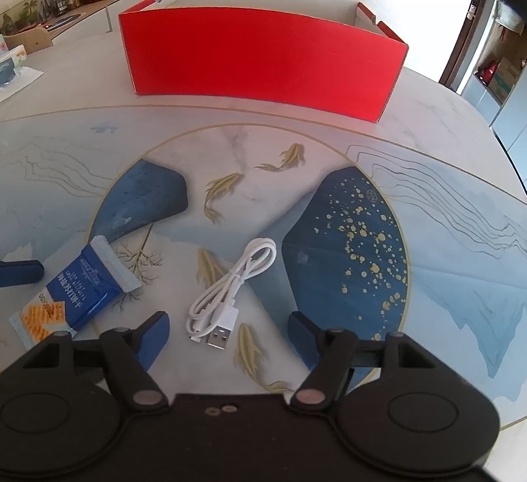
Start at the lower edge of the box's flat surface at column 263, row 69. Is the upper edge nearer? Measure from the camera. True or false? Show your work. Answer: Normal (right, down, forward): [-0.10, 0.90, -0.42]
Result: true
